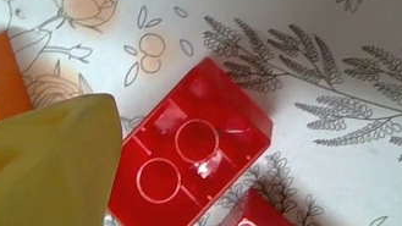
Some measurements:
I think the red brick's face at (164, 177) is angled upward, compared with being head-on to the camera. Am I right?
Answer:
Nope
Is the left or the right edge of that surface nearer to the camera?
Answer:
The right edge
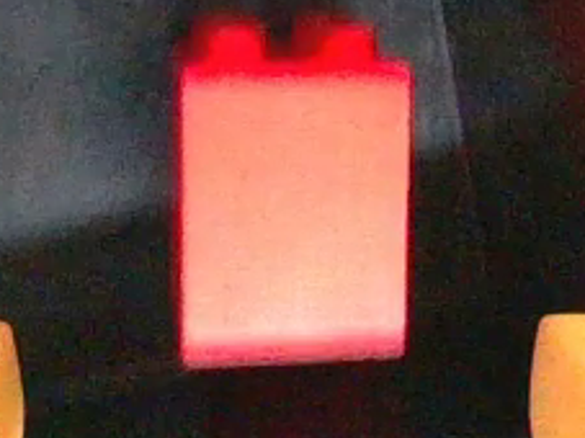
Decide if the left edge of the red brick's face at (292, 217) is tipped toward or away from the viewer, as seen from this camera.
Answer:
Toward the viewer
